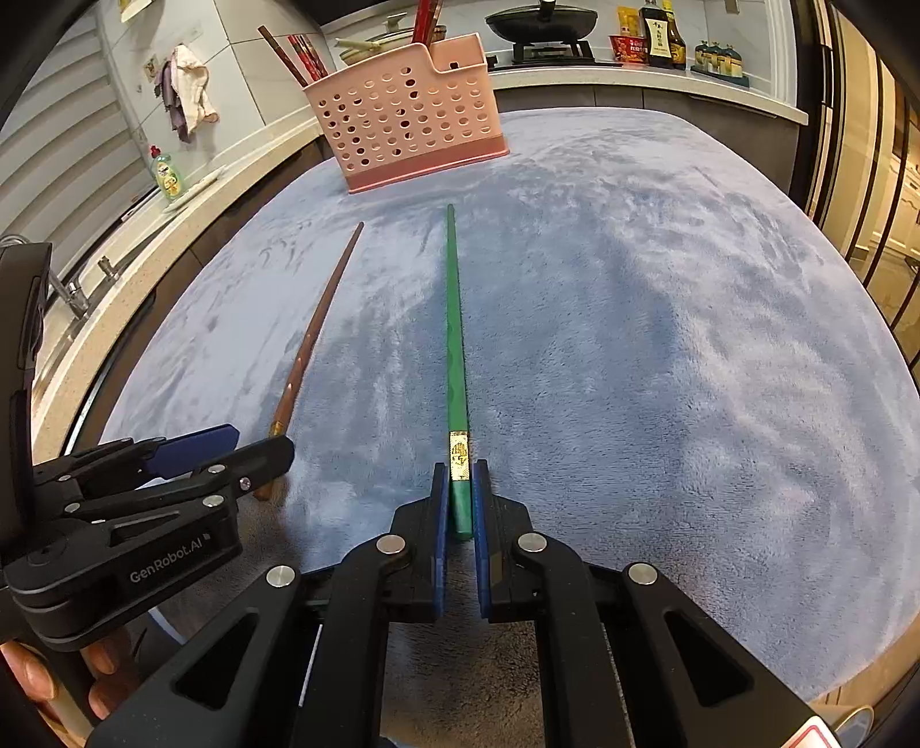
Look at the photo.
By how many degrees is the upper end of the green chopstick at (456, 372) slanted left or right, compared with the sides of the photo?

2° left

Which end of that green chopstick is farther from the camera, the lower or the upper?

the upper end

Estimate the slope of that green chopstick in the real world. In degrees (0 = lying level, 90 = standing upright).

1°

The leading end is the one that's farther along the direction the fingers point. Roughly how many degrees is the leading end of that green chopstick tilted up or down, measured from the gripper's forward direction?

37° up

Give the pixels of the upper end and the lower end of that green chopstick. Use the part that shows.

(450, 204) and (463, 540)

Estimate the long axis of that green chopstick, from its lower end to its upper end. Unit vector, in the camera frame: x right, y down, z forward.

[-0.04, -0.76, 0.64]

